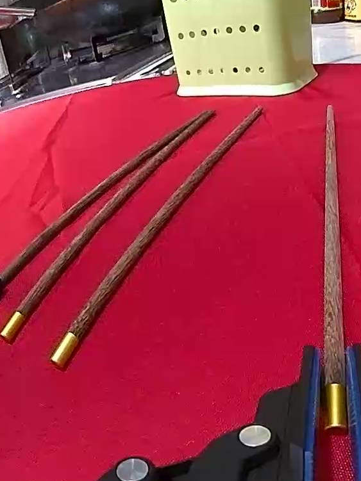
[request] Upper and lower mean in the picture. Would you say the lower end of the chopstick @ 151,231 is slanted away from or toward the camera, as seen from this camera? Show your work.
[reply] Ends: lower 55,365; upper 261,107
Axis, upper to lower (right, down, forward): [-0.47, 0.64, -0.61]
Result: toward
